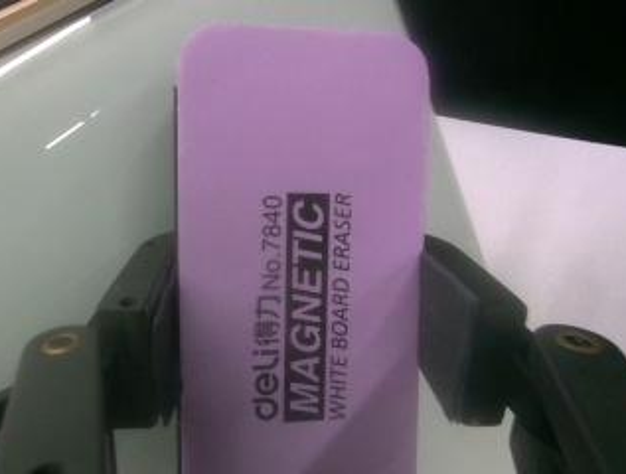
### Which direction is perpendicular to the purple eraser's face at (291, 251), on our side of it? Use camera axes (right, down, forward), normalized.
(0.23, 0.06, -0.97)

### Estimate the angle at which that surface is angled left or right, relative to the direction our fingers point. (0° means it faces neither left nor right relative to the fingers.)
6 degrees right.

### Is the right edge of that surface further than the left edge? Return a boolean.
True

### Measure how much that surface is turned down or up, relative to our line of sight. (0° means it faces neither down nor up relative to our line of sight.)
5 degrees down.

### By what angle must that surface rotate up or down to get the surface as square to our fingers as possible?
Turn it 14 degrees down.

